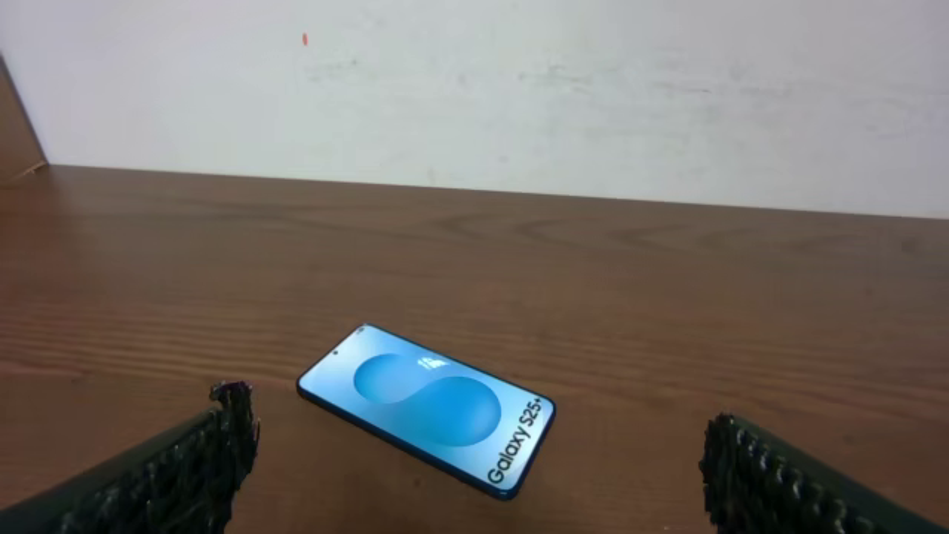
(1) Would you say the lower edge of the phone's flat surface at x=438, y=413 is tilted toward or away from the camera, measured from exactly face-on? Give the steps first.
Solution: Normal (right, down, forward): (0.06, -0.85, -0.52)
Result: Toward
